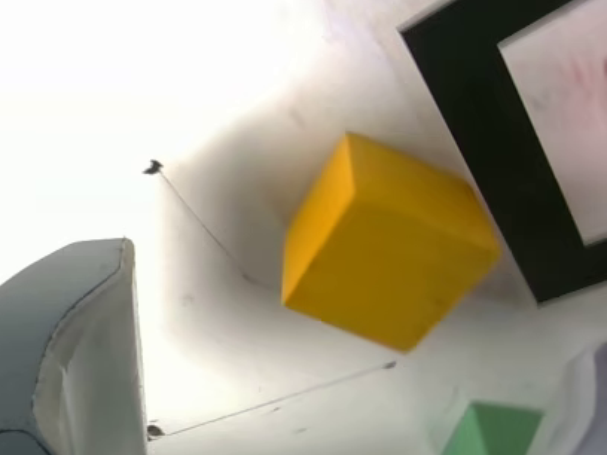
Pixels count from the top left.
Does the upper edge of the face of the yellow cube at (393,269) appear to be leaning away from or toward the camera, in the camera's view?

Toward

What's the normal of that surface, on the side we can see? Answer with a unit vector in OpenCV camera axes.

[0.01, 0.51, -0.86]

